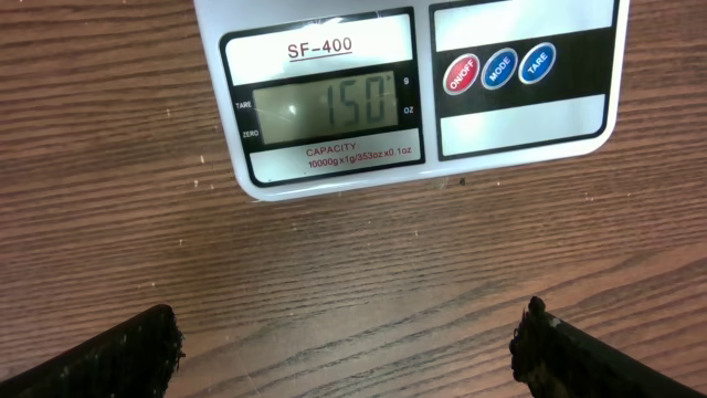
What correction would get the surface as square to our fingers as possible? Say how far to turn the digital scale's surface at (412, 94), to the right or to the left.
turn it 4 degrees left

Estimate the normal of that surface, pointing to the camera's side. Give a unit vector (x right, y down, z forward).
[0.06, 0.32, -0.94]

